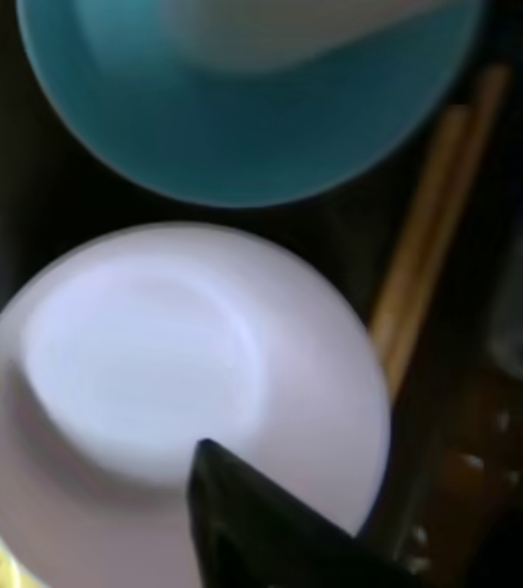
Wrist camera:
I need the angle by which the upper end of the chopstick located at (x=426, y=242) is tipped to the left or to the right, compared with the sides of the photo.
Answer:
to the right by 19°
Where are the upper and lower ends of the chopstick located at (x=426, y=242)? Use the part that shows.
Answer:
(x=486, y=66) and (x=376, y=395)
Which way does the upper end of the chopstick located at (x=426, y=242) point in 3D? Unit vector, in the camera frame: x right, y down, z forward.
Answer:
x=0.26, y=-0.96, z=0.02
